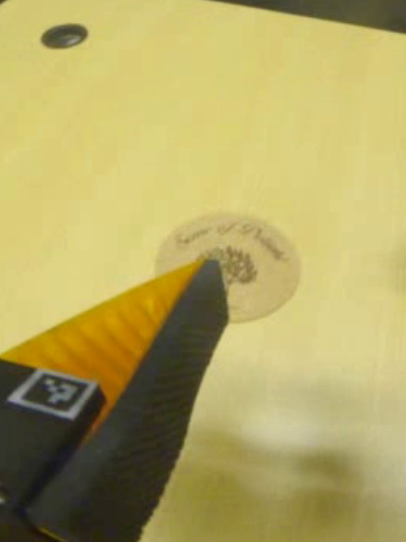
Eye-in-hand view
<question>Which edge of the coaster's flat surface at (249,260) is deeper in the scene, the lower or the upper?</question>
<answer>upper</answer>
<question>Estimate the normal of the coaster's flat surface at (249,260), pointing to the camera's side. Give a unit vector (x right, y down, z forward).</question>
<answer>x=-0.05, y=-0.47, z=-0.88</answer>
